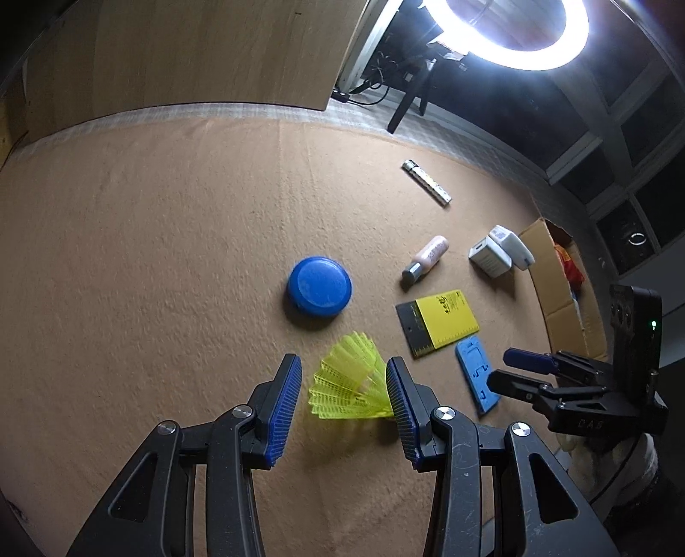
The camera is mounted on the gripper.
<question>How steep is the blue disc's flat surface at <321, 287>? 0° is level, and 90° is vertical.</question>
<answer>3°</answer>
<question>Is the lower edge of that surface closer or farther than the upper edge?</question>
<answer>closer</answer>
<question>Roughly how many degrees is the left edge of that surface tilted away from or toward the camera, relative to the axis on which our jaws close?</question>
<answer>toward by 21°</answer>
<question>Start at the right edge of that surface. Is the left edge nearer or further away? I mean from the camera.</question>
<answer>nearer</answer>
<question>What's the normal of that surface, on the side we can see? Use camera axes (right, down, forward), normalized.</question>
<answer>(0.37, -0.39, -0.84)</answer>
